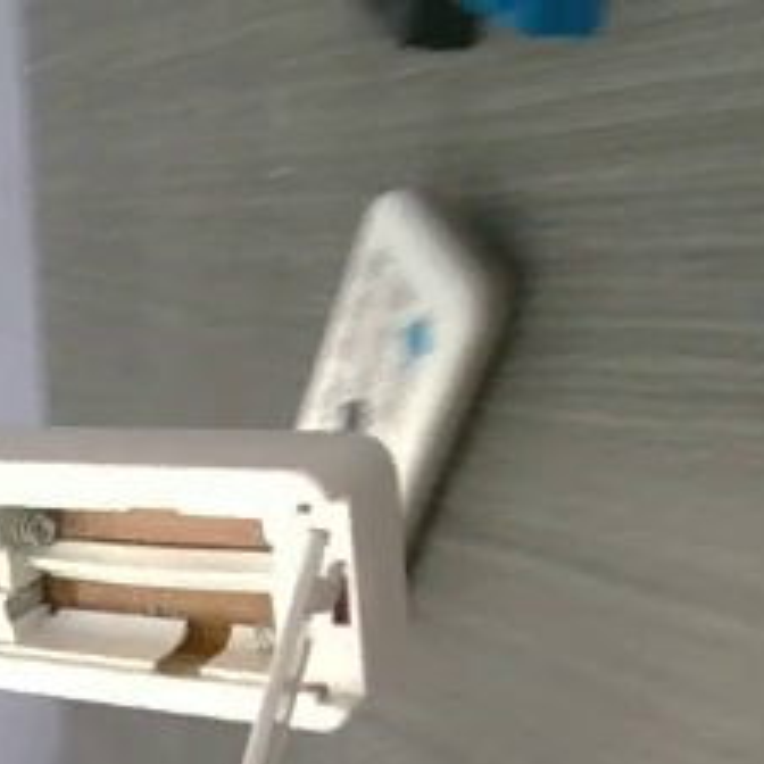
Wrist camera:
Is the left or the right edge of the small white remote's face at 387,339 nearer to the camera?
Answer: the right edge
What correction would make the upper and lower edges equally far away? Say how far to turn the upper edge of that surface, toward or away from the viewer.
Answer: turn it away from the viewer by 4°
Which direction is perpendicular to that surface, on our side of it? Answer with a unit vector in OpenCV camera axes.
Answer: (-0.83, 0.06, -0.55)
